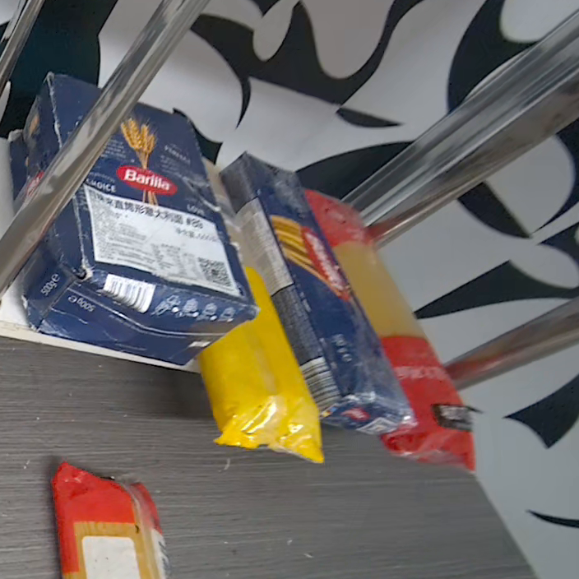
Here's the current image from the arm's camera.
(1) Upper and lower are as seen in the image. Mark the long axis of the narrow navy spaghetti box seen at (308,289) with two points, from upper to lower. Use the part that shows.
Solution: (243,154) and (380,434)
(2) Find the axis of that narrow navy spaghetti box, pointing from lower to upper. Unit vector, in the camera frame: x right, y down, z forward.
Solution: (-0.33, -0.78, 0.53)
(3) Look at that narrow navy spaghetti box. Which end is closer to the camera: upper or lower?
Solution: The lower end.
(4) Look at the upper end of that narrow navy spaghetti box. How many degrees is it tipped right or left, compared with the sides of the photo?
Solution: Left by 26°.
